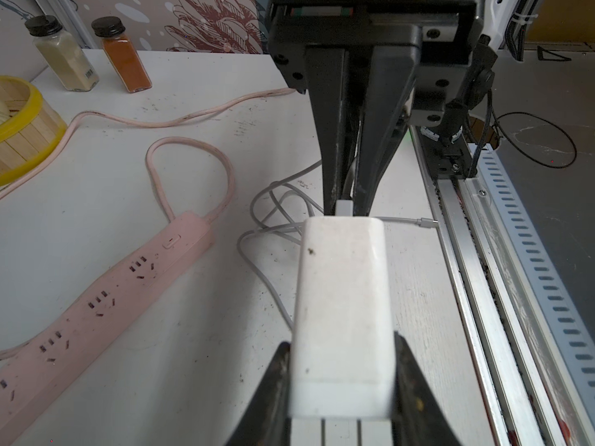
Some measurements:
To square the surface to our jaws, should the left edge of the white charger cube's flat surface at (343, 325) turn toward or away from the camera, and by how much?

turn it 1° toward the camera

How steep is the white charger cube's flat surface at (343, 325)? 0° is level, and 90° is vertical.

9°

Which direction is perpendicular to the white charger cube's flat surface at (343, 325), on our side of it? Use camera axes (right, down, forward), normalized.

(-0.14, -0.42, -0.90)

